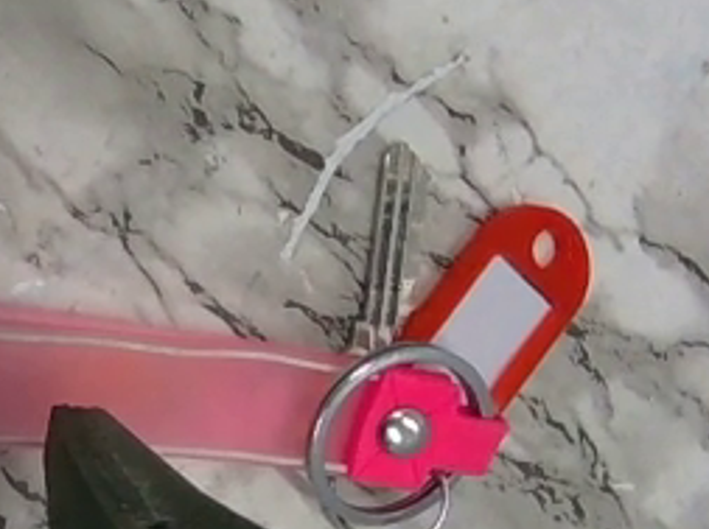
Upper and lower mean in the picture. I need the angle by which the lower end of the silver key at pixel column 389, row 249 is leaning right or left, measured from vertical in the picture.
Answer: Left by 8 deg.
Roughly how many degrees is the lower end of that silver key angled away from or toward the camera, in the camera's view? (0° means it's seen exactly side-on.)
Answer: Away from the camera by 1 deg.
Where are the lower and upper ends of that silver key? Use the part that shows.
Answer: column 374, row 353 and column 404, row 144
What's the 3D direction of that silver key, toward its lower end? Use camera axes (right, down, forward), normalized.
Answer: (-0.13, 0.99, 0.03)
